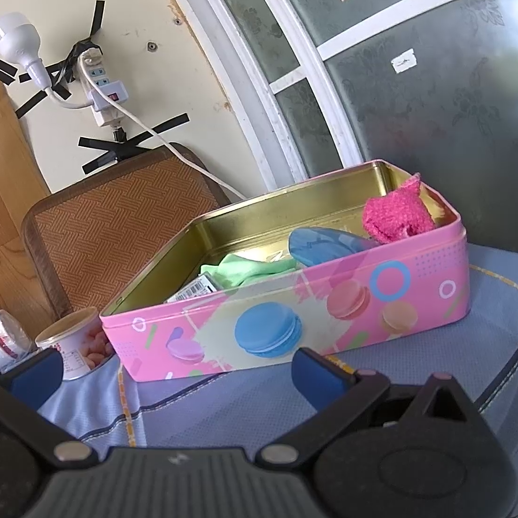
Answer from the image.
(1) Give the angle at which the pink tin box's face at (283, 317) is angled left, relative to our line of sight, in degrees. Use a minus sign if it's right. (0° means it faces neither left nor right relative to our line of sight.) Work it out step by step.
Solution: Normal (right, down, forward): (-0.14, 0.39, -0.91)
Result: 6
